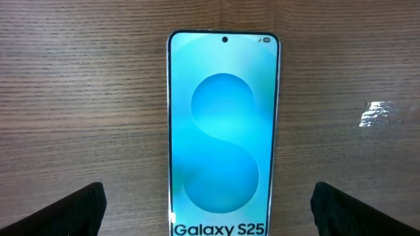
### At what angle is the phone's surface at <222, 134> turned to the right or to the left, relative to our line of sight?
to the right by 7 degrees

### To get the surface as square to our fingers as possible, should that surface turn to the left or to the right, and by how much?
turn it to the left by 4 degrees

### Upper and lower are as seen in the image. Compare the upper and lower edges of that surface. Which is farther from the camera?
the lower edge

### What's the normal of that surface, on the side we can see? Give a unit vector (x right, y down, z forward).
(0.06, 0.15, -0.99)

